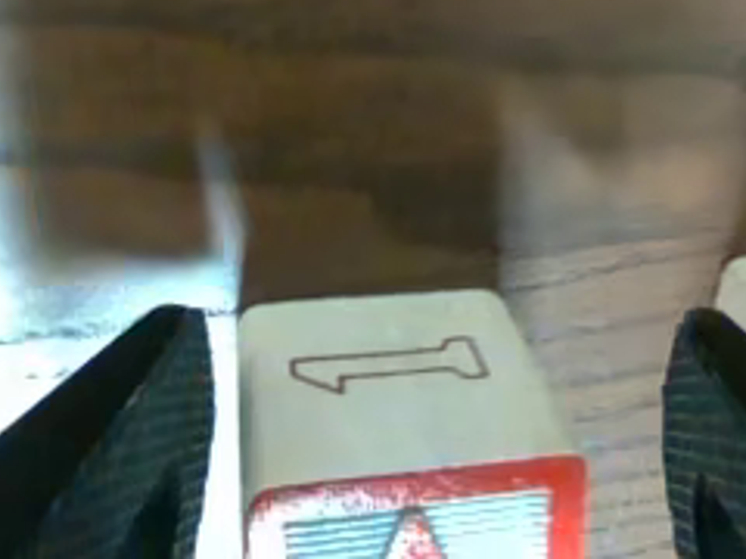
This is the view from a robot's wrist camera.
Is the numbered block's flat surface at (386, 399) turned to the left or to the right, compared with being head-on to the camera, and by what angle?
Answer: to the right by 3°
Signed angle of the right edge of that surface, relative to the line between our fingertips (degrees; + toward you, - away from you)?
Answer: -2
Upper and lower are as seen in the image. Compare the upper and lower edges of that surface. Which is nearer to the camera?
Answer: the lower edge
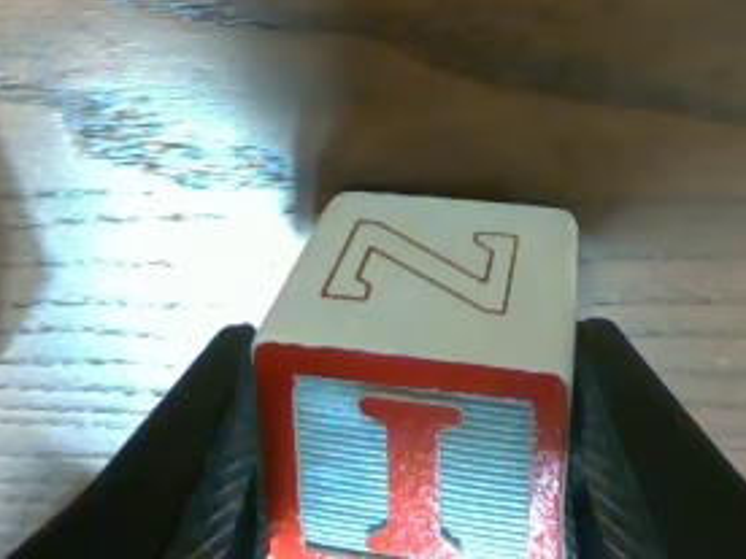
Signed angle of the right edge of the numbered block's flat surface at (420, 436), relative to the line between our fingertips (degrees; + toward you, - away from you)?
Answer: 5
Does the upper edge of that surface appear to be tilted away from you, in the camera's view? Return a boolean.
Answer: false
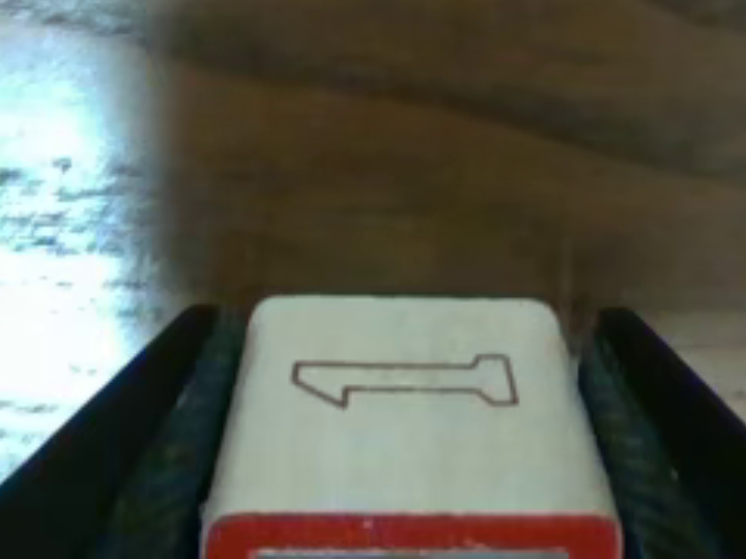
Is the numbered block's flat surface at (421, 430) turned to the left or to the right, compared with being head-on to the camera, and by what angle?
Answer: to the left by 3°
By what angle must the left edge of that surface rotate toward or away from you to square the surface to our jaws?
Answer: turn it toward me by 3°
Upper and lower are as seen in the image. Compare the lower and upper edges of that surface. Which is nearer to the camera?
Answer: the lower edge
